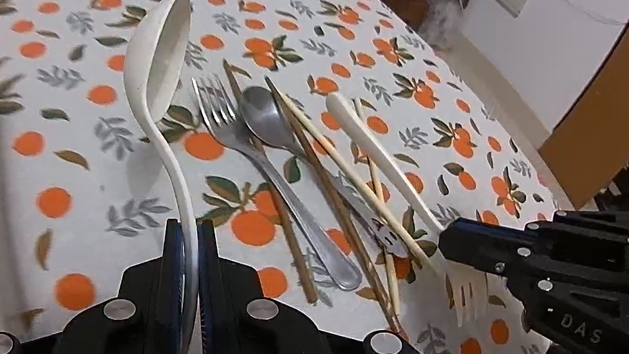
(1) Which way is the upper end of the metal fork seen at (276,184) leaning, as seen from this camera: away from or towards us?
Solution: Away
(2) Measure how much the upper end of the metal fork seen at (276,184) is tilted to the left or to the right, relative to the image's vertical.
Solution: Left by 38 degrees
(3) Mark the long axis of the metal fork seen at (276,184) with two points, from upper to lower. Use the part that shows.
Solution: (192,81) and (356,288)
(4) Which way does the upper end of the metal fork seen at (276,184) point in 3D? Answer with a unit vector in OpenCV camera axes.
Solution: [-0.63, -0.74, 0.25]
